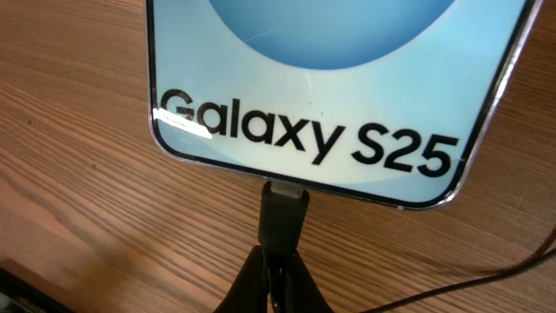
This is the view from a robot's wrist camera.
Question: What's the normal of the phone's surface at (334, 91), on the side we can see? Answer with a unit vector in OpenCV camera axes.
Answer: (-0.21, 0.29, -0.93)

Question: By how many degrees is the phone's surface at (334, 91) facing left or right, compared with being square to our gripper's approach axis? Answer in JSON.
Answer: {"direction": "left", "degrees": 12}

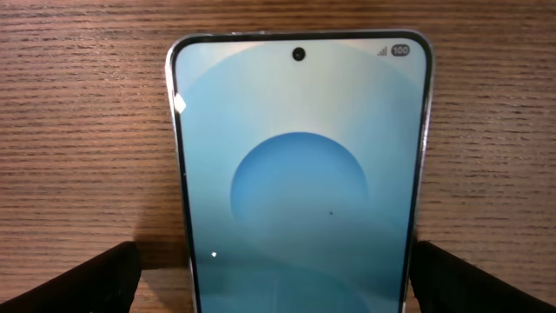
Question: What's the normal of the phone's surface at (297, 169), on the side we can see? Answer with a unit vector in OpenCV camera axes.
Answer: (-0.02, 0.25, -0.97)

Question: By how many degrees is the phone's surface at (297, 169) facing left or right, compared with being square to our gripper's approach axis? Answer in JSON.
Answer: {"direction": "left", "degrees": 1}

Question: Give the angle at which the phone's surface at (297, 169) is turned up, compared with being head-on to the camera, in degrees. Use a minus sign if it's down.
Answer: -17

